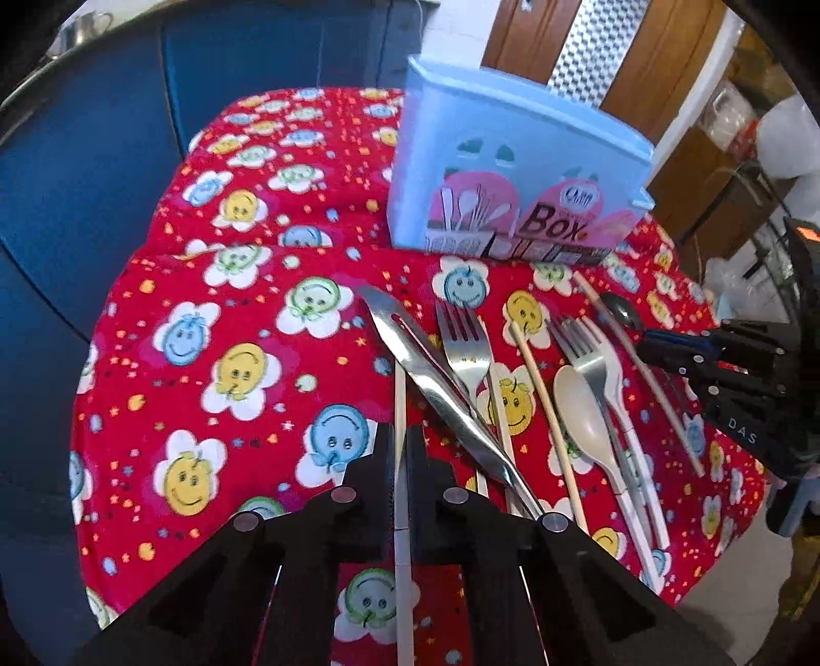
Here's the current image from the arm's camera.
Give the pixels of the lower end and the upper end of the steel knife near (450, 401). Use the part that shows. (536, 519) and (361, 283)
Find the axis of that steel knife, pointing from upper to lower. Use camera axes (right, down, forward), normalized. x=0.58, y=0.76, z=-0.30
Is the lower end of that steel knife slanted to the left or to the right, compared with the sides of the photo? Right
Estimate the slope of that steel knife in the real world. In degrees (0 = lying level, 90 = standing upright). 0°
